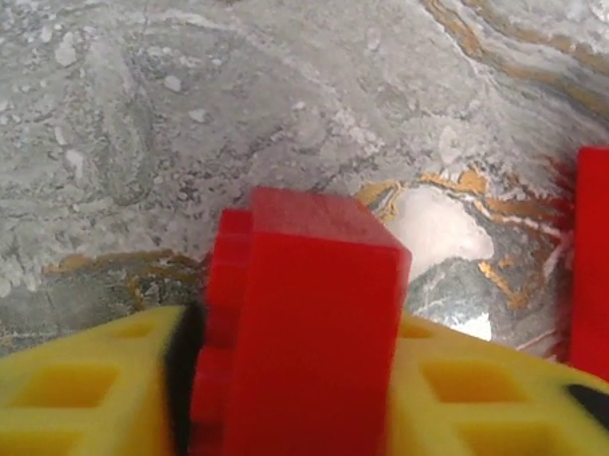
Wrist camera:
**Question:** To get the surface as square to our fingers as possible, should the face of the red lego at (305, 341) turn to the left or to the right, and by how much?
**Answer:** turn it left by 1 deg

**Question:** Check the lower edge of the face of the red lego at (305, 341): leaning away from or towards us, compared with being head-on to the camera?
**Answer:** away

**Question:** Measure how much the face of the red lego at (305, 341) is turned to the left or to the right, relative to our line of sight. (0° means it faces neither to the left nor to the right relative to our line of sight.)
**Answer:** right by 5 deg

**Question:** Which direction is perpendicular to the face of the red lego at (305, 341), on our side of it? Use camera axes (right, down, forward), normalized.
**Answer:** [0.08, 0.28, -0.95]

